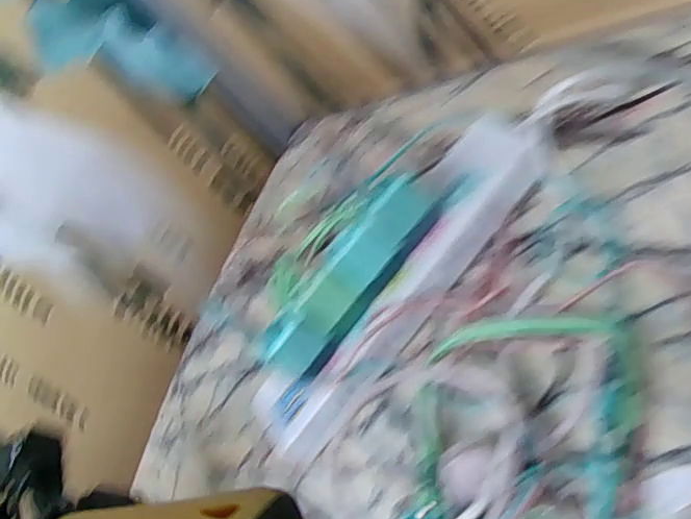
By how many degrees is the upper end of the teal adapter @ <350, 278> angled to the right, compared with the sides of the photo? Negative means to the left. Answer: 37
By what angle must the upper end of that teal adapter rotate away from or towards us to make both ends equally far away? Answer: turn it 5° away from us
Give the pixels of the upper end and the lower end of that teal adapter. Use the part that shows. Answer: <424, 183> and <279, 374>
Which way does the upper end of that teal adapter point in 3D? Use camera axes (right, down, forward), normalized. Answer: [0.62, -0.78, -0.06]
